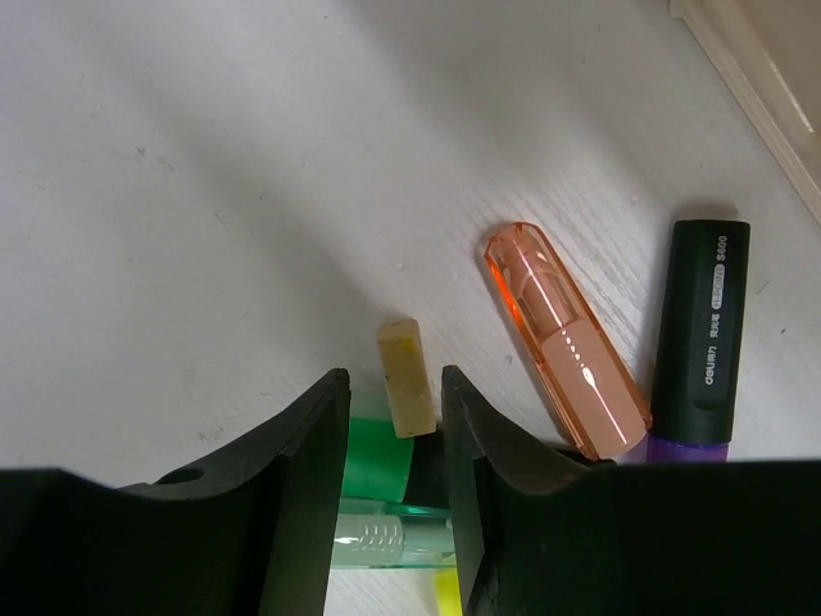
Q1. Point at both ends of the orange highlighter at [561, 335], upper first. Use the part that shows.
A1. [500, 228] and [627, 450]

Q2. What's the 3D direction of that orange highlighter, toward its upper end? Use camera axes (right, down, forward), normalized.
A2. (-0.52, -0.85, -0.10)

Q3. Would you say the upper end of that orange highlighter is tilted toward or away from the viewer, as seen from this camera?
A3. Toward.

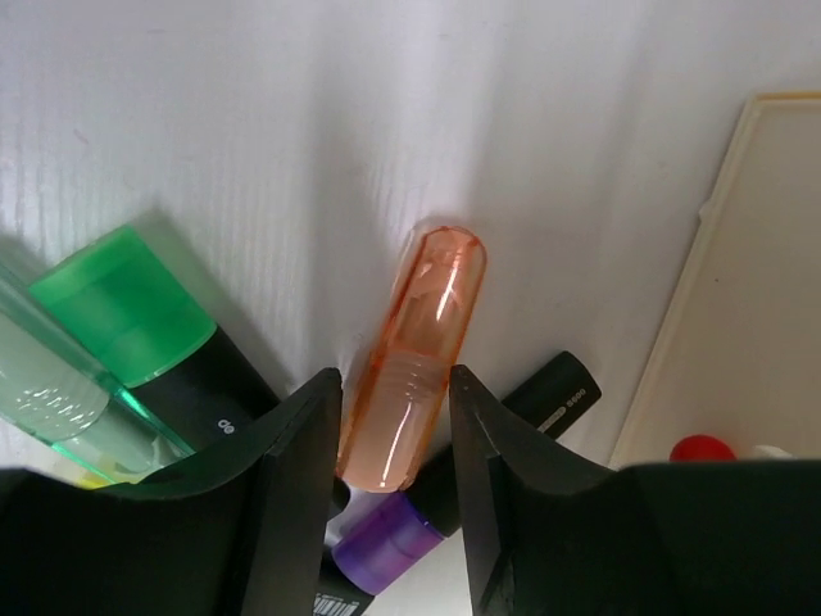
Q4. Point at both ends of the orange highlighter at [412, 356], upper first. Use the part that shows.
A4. [456, 226] and [366, 490]

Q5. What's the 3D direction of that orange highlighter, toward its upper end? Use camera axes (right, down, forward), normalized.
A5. (0.31, -0.93, -0.20)

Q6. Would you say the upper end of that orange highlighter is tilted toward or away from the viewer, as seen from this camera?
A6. Toward.

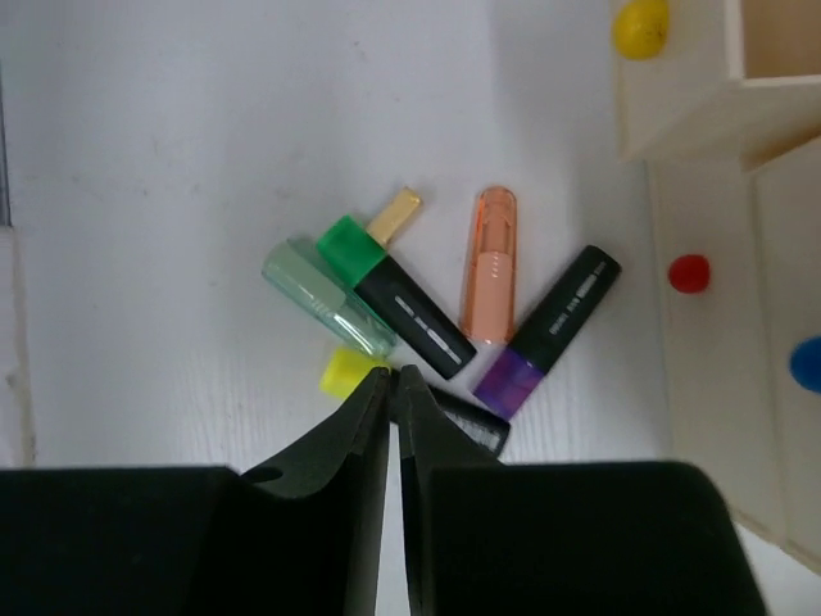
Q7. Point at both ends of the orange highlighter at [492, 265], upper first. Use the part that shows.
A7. [497, 186] and [487, 341]

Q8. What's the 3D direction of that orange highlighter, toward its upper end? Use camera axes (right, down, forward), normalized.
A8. (0.08, -0.99, 0.07)

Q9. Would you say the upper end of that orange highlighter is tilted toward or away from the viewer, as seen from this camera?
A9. Away.

